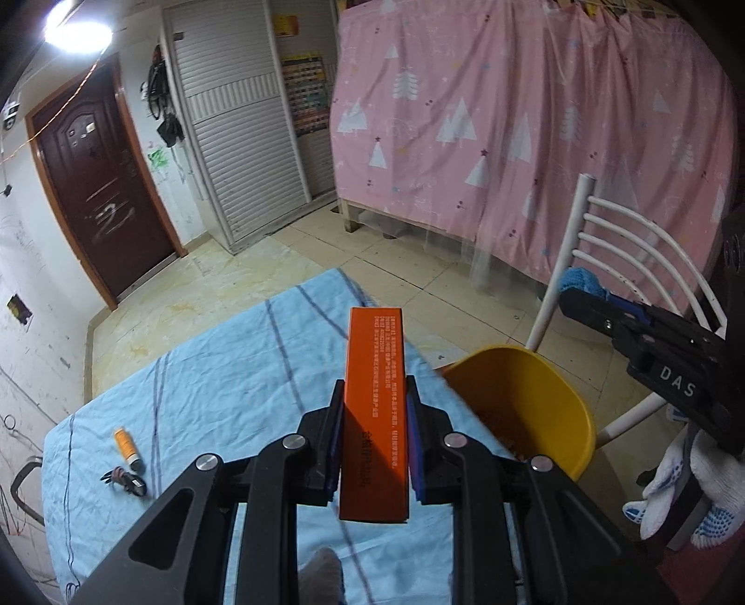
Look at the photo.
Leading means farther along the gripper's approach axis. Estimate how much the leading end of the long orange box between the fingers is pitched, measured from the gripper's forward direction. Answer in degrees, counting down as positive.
-39
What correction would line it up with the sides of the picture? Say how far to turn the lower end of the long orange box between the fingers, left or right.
0°
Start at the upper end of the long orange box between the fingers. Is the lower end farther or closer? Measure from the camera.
closer
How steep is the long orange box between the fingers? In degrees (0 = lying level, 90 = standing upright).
8°
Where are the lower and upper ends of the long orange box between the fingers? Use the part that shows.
(374,522) and (374,307)
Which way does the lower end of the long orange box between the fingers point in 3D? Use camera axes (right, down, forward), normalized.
(0.00, 0.78, -0.62)
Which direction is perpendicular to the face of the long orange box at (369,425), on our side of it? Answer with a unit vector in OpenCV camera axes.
(-0.03, -0.63, -0.78)
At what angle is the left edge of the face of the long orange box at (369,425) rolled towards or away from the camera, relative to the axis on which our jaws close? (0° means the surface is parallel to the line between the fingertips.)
away by 2°
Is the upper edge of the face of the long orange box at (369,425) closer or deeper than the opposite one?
deeper
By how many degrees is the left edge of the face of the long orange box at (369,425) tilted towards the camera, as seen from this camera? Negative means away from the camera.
-2
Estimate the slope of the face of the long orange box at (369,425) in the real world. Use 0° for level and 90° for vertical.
9°
